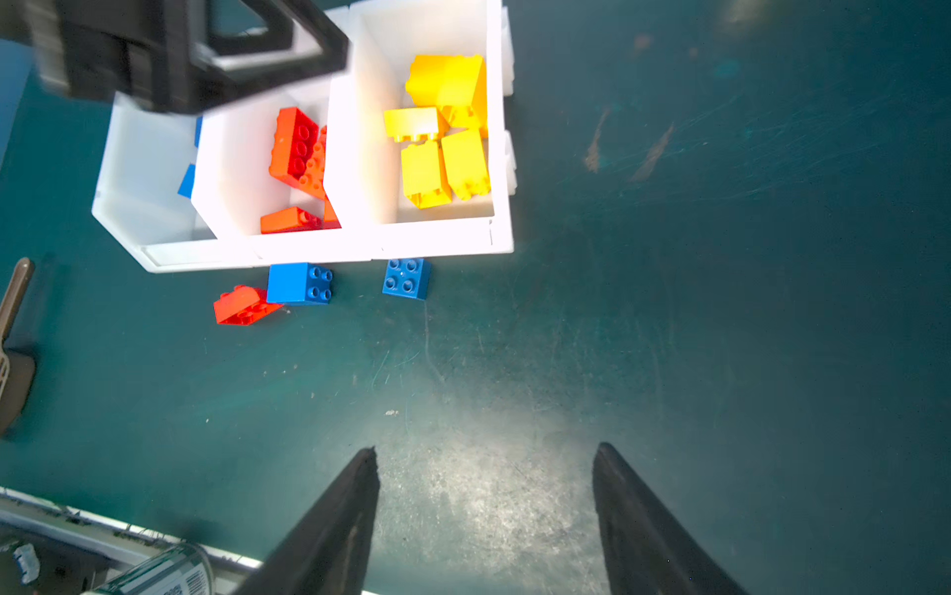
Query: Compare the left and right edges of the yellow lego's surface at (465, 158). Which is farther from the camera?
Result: the left edge
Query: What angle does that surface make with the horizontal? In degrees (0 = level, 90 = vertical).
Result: 5°
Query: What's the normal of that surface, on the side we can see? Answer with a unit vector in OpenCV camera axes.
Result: (-0.17, -0.04, -0.99)
